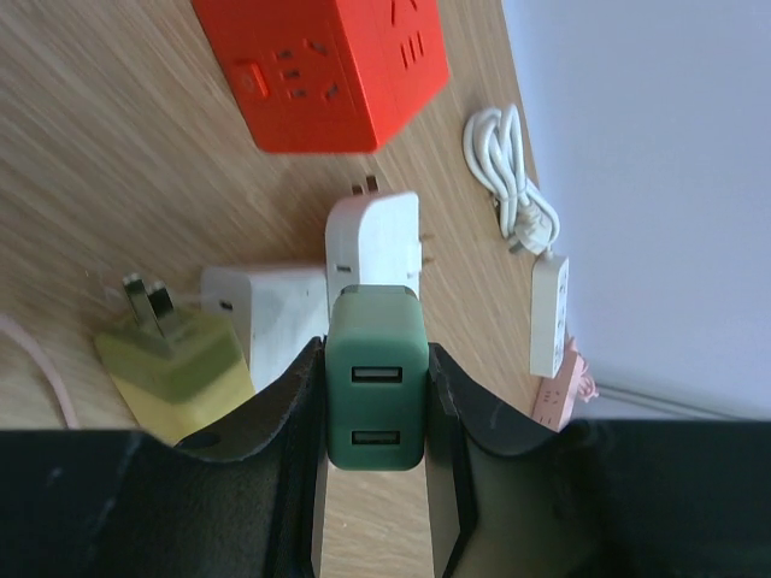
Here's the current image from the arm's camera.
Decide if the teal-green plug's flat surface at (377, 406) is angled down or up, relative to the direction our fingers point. Up
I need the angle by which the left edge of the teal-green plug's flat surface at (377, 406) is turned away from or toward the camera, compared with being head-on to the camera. 1 degree away
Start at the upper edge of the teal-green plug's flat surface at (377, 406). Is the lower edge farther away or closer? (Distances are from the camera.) Farther away
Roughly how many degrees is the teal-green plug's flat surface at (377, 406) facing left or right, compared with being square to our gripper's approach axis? 1 degree left
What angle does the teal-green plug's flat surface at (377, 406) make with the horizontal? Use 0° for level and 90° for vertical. 57 degrees
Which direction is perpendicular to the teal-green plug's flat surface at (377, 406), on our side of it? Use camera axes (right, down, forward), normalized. [0.00, 0.24, -0.97]
